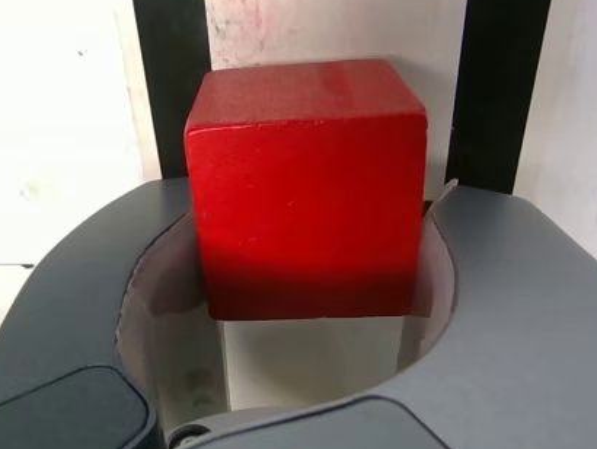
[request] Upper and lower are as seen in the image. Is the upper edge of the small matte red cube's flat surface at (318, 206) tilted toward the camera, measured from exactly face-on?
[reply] yes
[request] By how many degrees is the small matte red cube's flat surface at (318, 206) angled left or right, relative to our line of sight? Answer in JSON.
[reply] {"direction": "right", "degrees": 4}
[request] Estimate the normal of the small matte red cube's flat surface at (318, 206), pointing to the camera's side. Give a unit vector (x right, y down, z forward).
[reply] (0.03, 0.44, -0.90)
